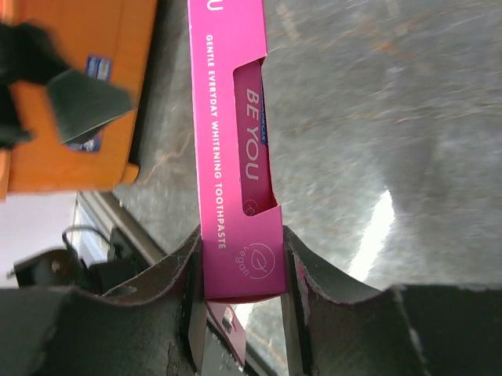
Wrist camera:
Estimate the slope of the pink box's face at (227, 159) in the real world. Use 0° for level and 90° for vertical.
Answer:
46 degrees
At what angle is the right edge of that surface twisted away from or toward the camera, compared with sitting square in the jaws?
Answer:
1 degree away from the camera
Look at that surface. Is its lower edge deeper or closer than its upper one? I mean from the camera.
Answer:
closer
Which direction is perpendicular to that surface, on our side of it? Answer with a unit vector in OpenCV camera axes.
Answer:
[0.03, -0.13, -0.99]
